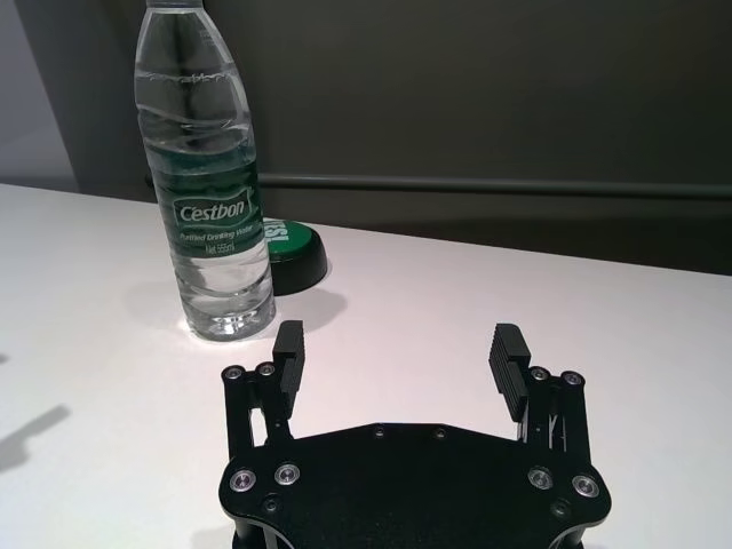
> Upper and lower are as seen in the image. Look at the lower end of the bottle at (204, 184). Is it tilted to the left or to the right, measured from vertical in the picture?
To the right.
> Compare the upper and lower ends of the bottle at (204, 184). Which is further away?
The lower end.
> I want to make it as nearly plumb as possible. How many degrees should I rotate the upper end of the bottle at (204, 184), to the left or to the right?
0 deg.
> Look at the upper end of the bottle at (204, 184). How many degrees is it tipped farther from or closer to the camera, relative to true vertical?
Farther from the camera by 1 deg.
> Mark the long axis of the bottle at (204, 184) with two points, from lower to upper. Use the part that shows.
(232, 339) and (172, 0)
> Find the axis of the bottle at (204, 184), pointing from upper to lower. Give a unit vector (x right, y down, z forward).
[0.00, 0.88, 0.47]
